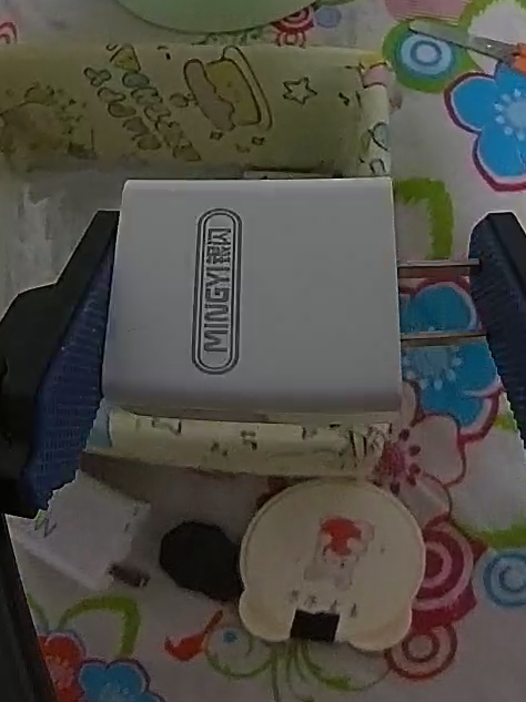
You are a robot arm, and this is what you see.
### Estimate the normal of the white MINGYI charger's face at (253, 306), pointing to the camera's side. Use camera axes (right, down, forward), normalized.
[-0.13, -0.19, -0.97]

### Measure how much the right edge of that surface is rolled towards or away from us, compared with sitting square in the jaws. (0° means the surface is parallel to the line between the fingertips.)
5 deg towards

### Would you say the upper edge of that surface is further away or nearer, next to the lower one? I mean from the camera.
Further away

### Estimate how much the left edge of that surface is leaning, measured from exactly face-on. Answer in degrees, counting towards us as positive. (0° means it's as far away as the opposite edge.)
-9

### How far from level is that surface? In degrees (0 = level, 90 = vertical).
4 deg

